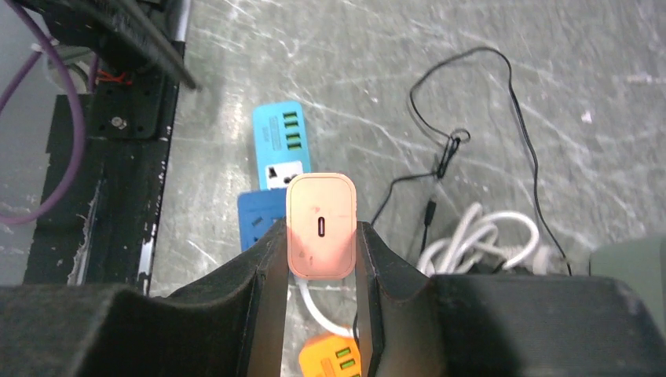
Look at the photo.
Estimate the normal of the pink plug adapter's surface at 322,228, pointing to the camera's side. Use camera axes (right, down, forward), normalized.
(-0.01, 0.06, -1.00)
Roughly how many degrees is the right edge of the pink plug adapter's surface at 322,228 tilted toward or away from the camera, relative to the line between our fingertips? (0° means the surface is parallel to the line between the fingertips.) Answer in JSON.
{"direction": "away", "degrees": 1}
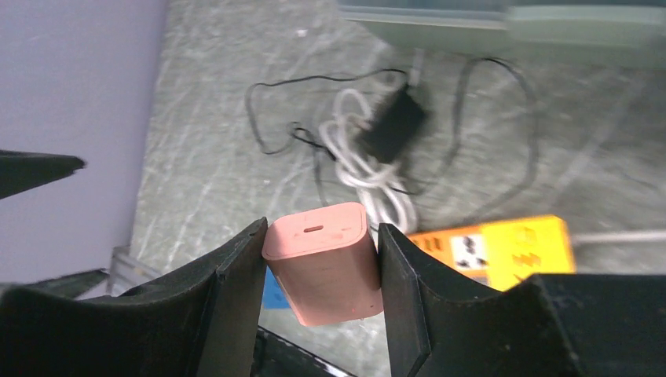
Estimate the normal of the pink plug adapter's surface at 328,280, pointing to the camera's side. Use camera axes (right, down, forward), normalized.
(-0.02, 0.61, -0.79)
